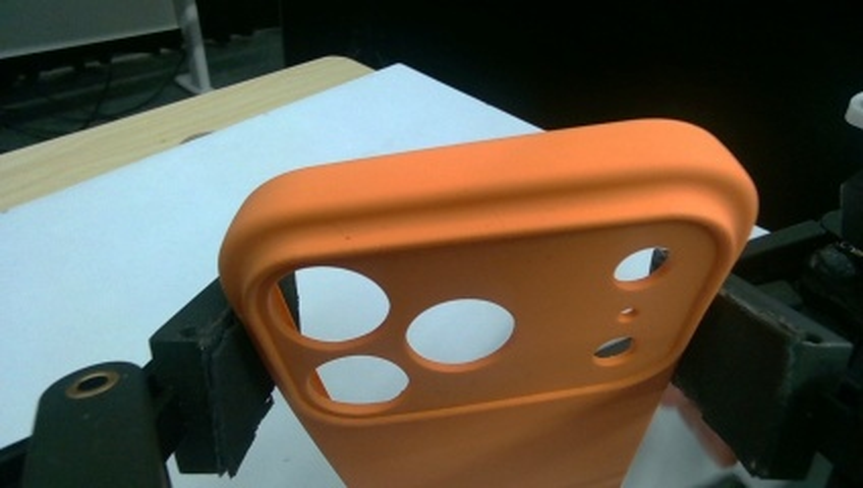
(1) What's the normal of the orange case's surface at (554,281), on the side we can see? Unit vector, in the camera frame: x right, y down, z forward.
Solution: (0.06, 0.63, -0.78)
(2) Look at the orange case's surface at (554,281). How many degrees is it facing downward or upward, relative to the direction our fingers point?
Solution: Downward by 21°.
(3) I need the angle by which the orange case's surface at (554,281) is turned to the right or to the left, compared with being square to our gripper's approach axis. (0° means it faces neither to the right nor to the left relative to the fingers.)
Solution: To the right by 4°.
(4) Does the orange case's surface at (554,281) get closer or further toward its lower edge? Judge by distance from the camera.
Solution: Further.
